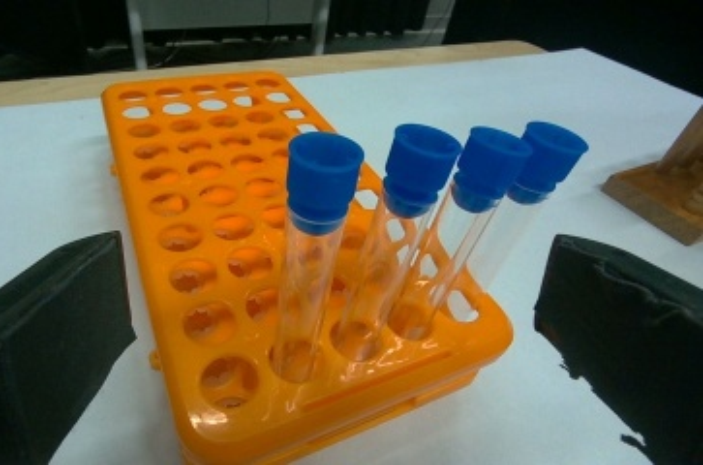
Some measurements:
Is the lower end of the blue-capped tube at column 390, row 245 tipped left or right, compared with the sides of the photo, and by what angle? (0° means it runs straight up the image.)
20° left
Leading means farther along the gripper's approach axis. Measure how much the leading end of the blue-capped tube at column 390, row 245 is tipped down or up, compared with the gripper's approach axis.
66° down
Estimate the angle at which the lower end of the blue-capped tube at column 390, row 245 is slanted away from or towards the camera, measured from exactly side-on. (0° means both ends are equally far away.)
44° away from the camera
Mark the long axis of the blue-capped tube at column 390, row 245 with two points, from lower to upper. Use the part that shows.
column 349, row 359 and column 432, row 128
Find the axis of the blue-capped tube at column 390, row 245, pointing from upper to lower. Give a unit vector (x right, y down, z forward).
x=-0.20, y=0.74, z=0.64
